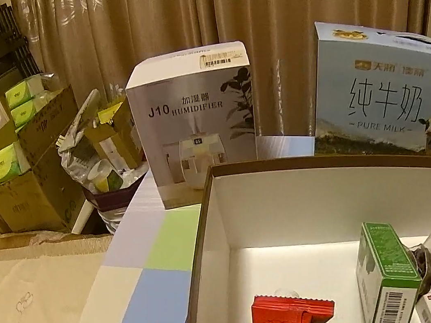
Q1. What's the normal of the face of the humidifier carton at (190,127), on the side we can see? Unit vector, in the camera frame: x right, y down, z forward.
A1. [0.02, 0.54, -0.84]

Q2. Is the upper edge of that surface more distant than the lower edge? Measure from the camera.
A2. nope

